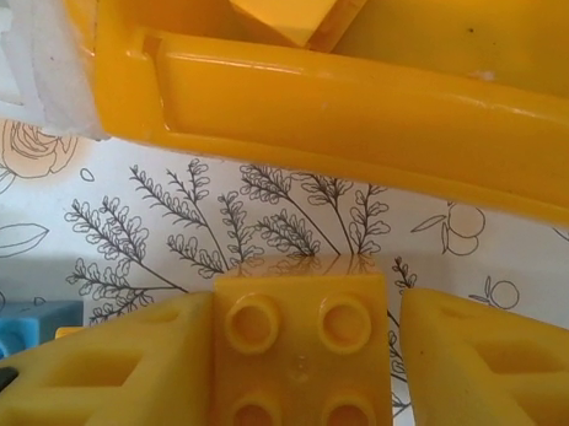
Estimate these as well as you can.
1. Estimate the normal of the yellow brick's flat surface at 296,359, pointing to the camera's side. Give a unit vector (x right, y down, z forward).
[-0.09, 0.14, -0.99]
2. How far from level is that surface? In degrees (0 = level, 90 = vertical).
5°.
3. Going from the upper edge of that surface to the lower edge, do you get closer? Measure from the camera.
No.
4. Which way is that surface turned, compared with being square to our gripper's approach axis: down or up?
Up.
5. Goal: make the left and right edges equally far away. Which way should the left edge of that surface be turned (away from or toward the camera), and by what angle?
Turn it 4° toward the camera.
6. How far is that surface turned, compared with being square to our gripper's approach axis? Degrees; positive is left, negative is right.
3
